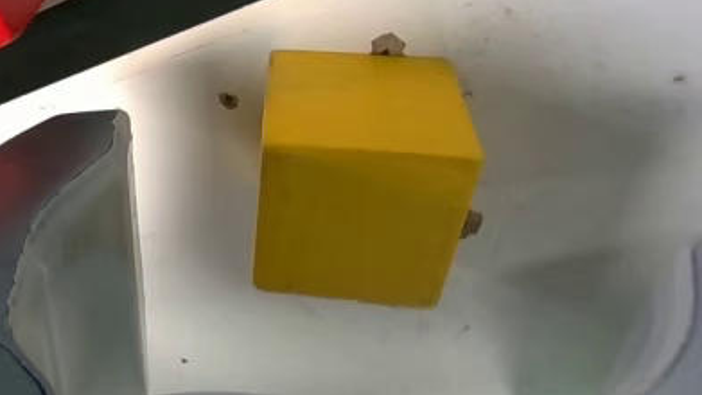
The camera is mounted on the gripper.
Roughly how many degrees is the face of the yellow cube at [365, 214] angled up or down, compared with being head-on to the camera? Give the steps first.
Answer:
Normal (right, down, forward): x=0.02, y=0.56, z=-0.83
Result: down by 35°
